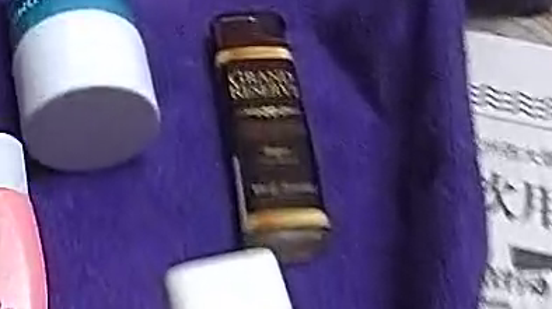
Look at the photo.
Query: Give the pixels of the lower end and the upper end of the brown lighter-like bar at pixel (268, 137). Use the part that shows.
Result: (293, 265) and (240, 10)
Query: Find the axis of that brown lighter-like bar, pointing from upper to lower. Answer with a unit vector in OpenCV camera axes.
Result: (0.17, 0.81, -0.56)
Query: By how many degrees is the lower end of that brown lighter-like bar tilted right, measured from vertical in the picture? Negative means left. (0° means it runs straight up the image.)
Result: 12
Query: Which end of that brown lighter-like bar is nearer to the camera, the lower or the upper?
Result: Lower.
